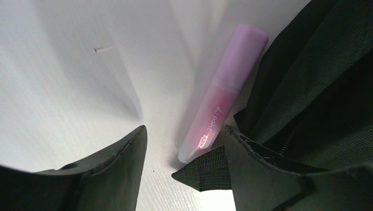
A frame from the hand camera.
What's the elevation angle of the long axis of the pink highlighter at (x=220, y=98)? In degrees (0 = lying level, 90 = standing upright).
1 degree.
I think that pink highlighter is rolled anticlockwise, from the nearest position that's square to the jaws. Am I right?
No.
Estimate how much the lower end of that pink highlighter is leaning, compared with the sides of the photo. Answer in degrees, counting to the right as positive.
-28
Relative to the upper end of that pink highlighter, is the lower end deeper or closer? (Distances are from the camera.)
Deeper.
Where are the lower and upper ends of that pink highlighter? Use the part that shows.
(x=185, y=163) and (x=258, y=28)
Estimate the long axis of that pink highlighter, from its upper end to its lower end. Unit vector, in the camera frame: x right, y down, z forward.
x=-0.41, y=0.85, z=0.33
